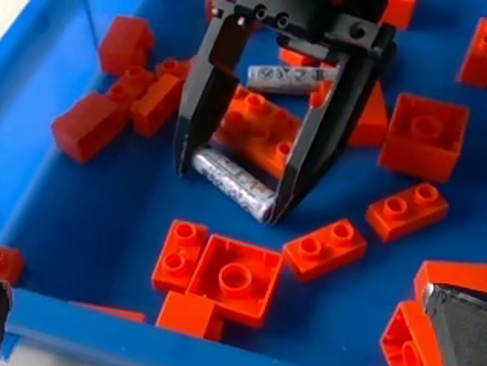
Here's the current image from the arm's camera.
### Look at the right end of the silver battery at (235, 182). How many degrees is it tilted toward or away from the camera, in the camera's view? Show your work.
Ends: right (273, 212); left (197, 152)
Axis, left to right (right, down, forward): [0.72, 0.56, -0.41]
Result: 25 degrees toward

